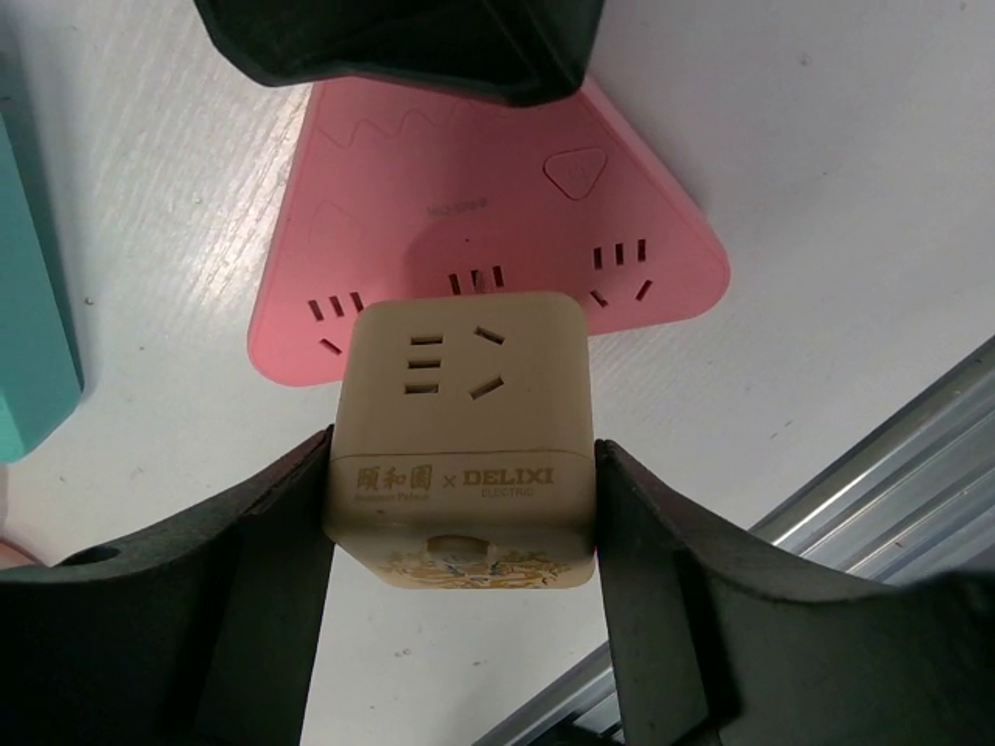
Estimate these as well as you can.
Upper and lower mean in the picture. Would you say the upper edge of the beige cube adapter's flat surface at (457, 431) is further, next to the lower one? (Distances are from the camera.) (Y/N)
Y
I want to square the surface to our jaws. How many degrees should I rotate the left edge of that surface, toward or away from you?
turn it 6° toward me
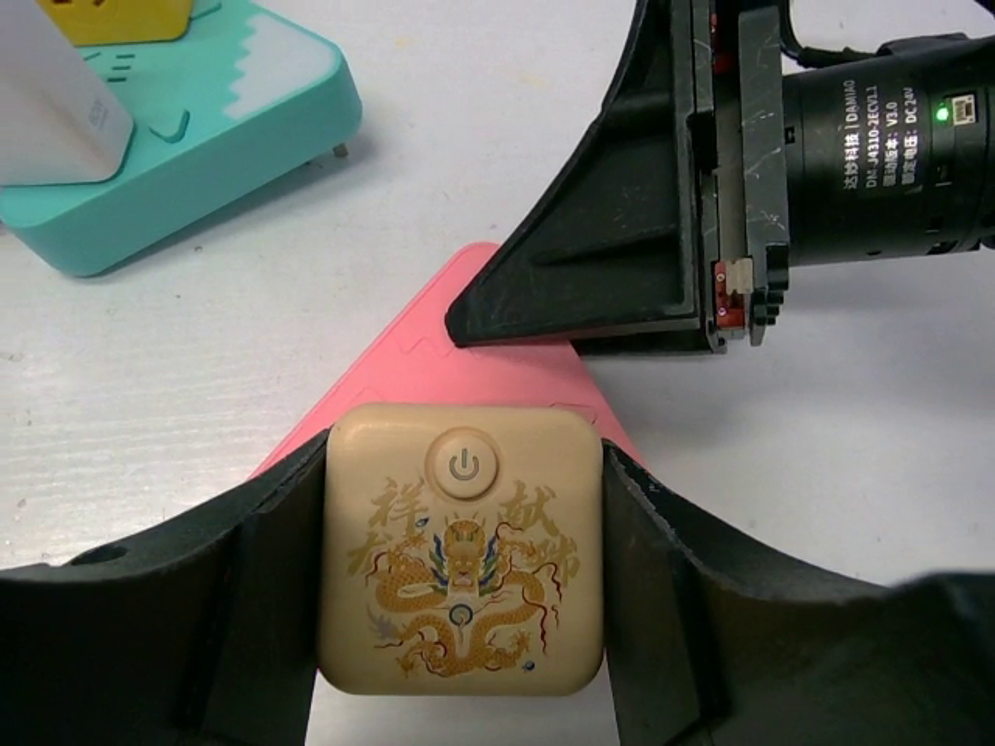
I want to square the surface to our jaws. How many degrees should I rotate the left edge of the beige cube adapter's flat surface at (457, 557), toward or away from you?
0°
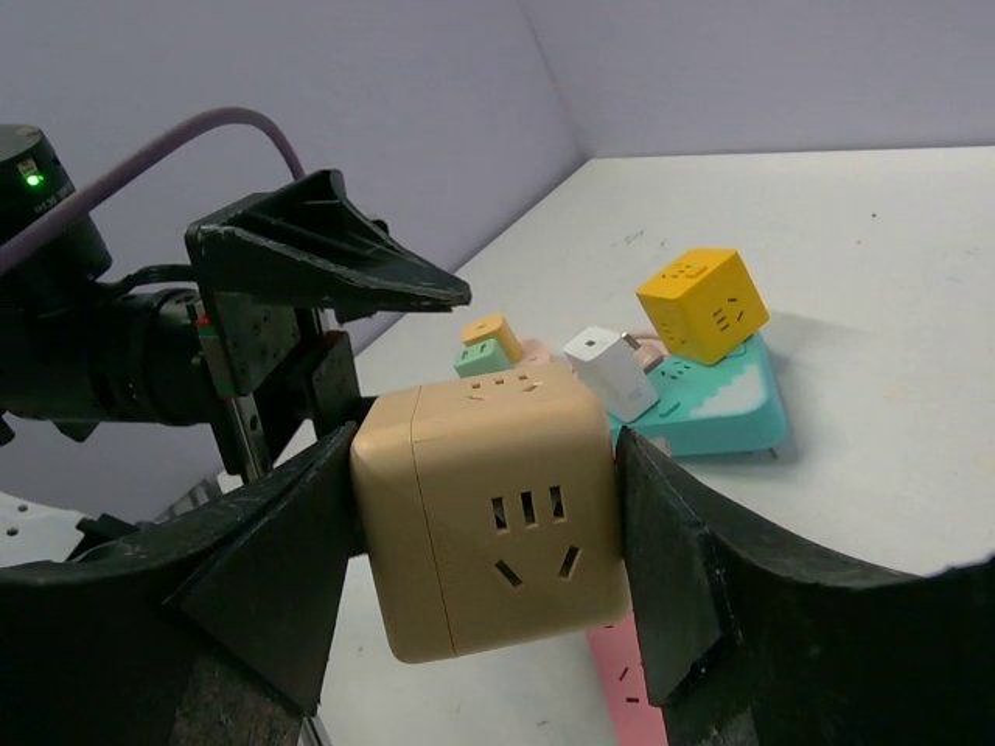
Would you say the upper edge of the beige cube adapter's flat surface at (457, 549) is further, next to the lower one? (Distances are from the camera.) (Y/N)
N
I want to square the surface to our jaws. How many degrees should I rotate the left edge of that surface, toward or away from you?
turn it 4° away from me
